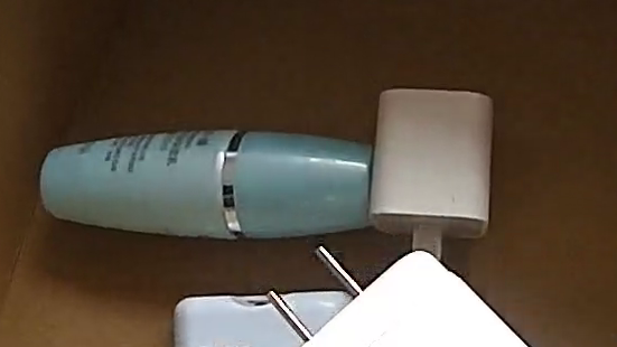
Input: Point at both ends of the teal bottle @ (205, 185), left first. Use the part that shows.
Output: (39, 175) and (373, 195)
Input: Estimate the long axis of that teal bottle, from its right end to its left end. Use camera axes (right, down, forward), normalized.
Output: (-0.98, -0.05, 0.20)
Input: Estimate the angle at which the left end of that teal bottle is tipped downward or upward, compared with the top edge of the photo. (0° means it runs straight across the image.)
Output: 3 degrees up
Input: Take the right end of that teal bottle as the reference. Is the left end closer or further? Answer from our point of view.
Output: further
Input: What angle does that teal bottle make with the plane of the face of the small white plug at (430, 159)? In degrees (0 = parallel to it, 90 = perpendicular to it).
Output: 1 degree
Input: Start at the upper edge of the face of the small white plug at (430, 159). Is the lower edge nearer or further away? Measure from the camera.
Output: nearer
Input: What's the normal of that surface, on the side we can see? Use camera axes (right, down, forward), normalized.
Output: (-0.20, -0.25, -0.95)
